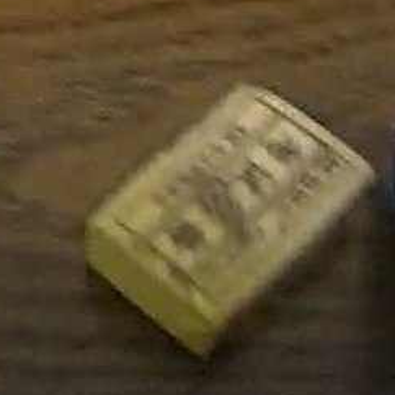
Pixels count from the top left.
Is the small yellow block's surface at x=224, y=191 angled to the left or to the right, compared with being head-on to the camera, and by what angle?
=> Right by 5°.
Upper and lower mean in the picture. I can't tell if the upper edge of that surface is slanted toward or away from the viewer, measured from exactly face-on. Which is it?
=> Away.
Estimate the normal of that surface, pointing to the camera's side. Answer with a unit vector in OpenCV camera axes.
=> x=0.06, y=-0.55, z=-0.83
